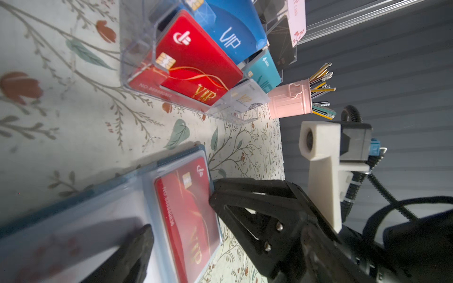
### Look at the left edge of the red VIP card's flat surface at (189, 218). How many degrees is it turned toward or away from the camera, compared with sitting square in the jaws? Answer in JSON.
{"direction": "toward", "degrees": 60}

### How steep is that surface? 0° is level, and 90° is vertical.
1°.

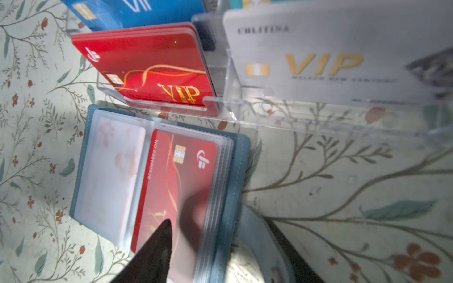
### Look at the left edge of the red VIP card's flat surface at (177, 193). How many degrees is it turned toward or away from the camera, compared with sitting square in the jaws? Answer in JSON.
{"direction": "away", "degrees": 22}

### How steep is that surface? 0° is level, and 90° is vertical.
2°.

